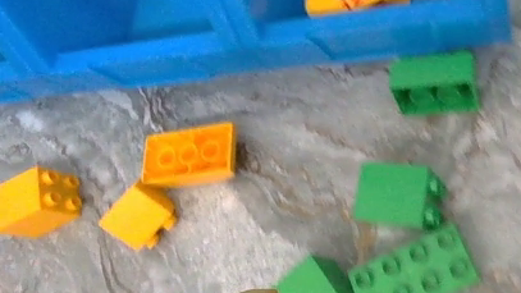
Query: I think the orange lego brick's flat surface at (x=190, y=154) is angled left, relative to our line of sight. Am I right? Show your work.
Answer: Normal (right, down, forward): x=-0.51, y=-0.24, z=-0.83
Result: Yes
